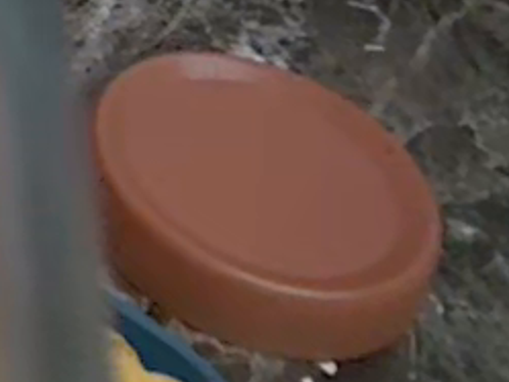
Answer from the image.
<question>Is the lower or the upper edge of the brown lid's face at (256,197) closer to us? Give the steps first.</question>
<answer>Normal (right, down, forward): [0.27, -0.65, -0.71]
Result: The lower edge.</answer>
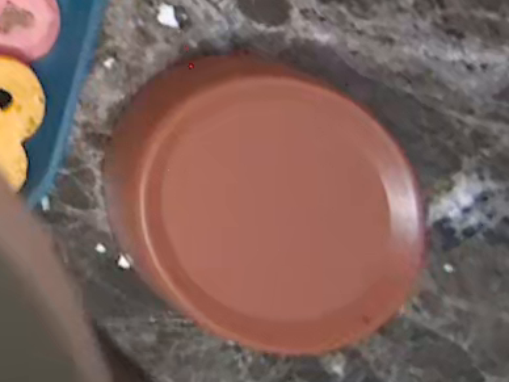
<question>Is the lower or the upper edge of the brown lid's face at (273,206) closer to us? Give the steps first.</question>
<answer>Normal (right, down, forward): [0.43, 0.24, -0.87]
Result: The upper edge.</answer>
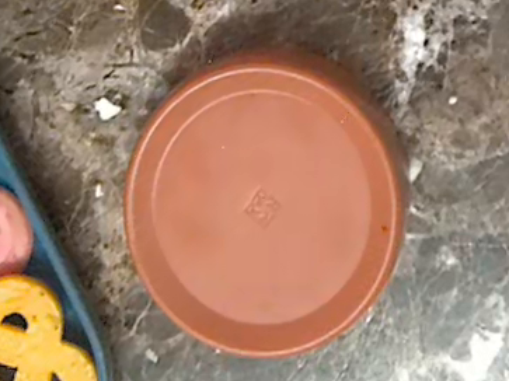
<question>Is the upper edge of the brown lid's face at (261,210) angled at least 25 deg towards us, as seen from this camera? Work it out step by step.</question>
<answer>Normal (right, down, forward): [-0.23, 0.21, -0.95]
Result: No.</answer>
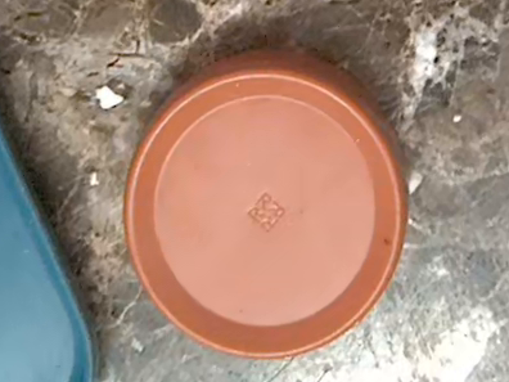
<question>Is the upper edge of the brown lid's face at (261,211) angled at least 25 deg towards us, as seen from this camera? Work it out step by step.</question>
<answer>Normal (right, down, forward): [-0.14, 0.26, -0.96]
Result: No.</answer>
